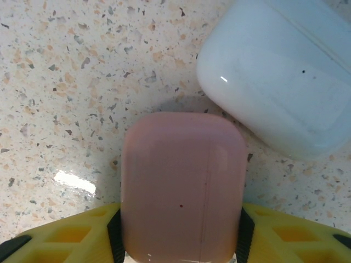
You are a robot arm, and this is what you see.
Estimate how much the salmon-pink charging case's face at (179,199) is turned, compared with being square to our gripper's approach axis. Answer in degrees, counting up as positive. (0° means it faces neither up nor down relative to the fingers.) 20
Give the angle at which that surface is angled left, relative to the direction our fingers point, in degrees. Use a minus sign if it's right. 2
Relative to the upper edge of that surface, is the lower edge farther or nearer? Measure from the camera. Farther
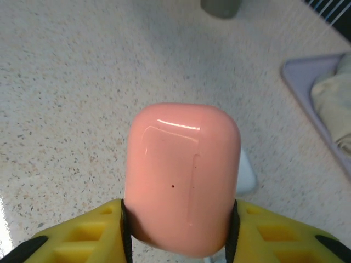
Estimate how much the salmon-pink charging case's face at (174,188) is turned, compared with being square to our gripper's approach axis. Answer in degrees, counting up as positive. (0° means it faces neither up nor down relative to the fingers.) 22
